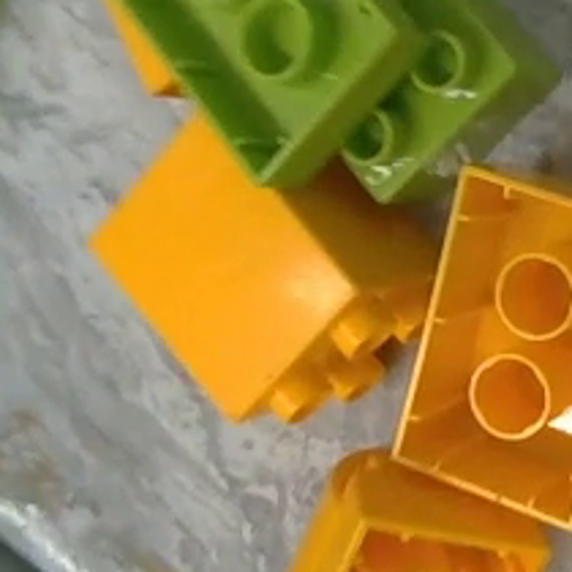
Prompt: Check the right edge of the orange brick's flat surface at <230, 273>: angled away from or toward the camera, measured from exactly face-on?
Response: toward

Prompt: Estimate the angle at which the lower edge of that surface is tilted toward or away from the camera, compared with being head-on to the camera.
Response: away by 7 deg

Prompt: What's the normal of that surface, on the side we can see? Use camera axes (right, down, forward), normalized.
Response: x=-0.57, y=0.10, z=-0.81

